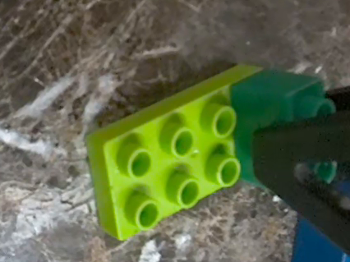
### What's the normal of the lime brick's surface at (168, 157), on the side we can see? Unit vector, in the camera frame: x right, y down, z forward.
(0.62, 0.21, -0.75)

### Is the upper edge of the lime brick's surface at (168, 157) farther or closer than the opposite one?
Closer.

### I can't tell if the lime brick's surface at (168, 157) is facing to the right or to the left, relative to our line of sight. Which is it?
Right.

